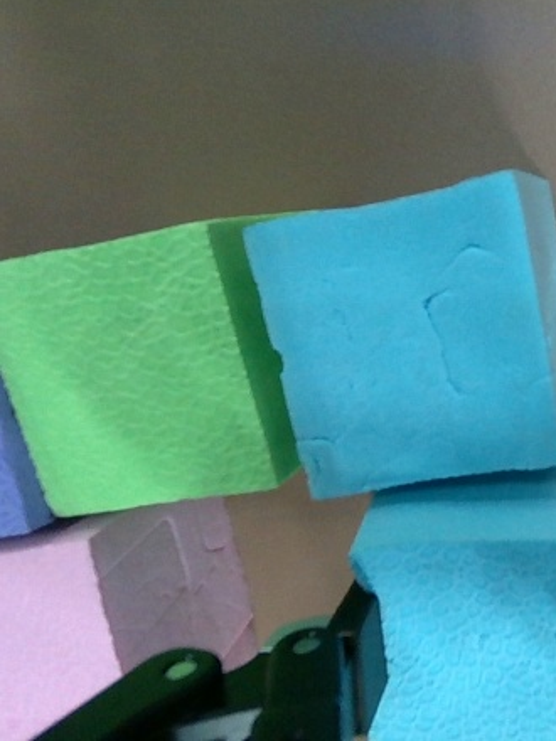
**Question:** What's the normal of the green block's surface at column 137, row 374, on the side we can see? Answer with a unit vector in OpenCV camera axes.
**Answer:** x=-0.41, y=0.24, z=-0.88

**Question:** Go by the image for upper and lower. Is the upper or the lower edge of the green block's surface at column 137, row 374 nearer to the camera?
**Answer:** Upper

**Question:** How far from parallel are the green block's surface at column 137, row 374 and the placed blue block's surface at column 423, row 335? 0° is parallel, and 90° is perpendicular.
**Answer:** 6°

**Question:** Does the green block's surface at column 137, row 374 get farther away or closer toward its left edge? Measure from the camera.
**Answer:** Farther away

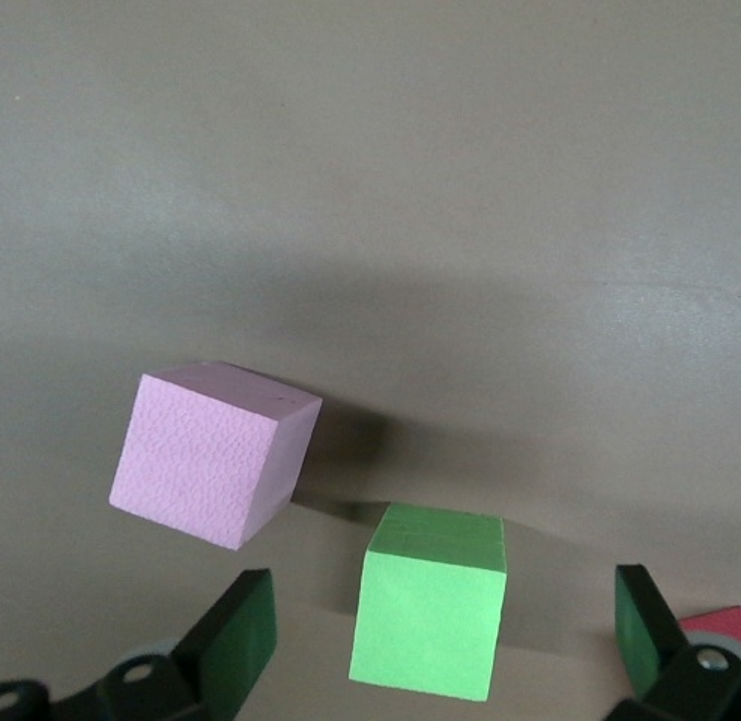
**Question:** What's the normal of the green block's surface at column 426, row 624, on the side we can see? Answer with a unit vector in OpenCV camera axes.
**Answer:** x=-0.24, y=0.08, z=-0.97

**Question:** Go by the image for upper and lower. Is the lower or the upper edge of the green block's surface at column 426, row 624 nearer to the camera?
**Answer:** Upper

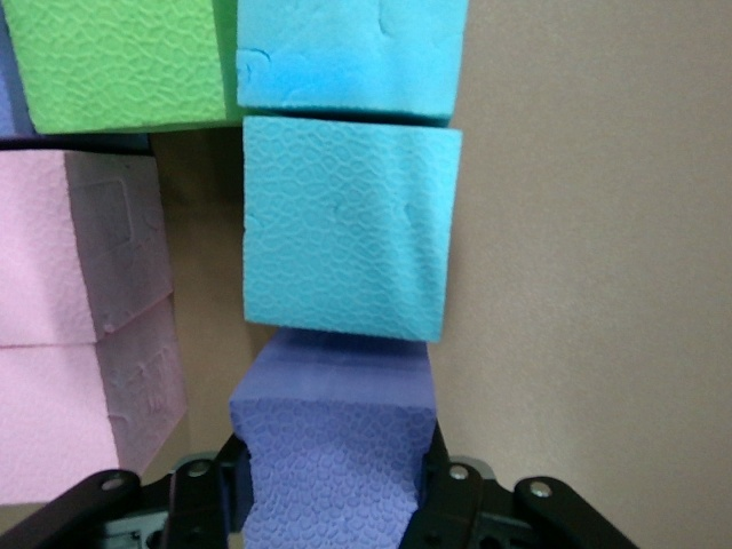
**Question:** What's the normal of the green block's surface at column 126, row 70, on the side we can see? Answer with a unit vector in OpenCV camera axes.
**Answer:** x=-0.12, y=0.27, z=-0.96

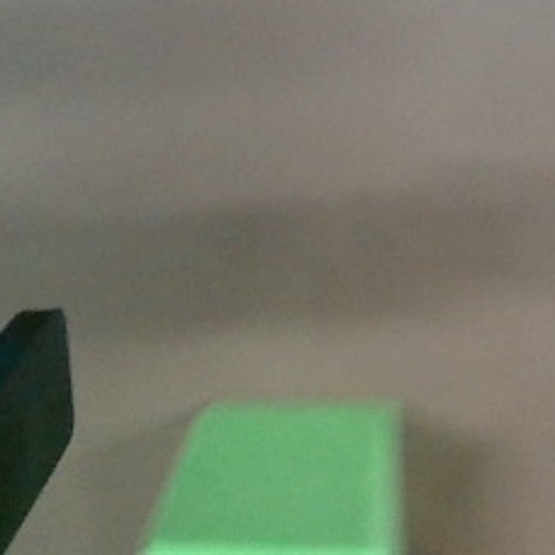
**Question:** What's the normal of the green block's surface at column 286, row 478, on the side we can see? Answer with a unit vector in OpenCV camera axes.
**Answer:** x=-0.03, y=-0.95, z=-0.30

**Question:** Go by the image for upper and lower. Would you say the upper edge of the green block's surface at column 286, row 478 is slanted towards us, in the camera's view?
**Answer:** No

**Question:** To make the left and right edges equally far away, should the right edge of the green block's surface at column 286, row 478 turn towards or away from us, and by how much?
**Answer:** Turn it away from us by 5°

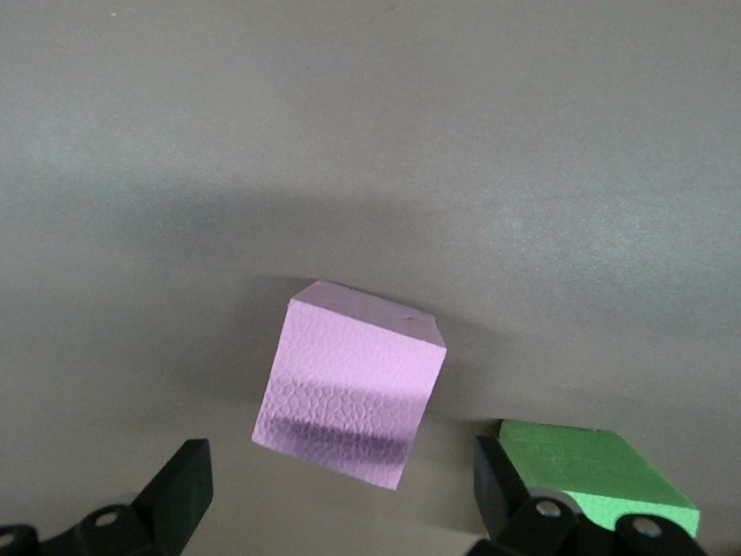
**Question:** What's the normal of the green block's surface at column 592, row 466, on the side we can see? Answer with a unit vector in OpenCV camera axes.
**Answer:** x=0.10, y=-0.98, z=-0.16

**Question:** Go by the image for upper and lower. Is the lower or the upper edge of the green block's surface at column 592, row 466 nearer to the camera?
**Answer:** Lower

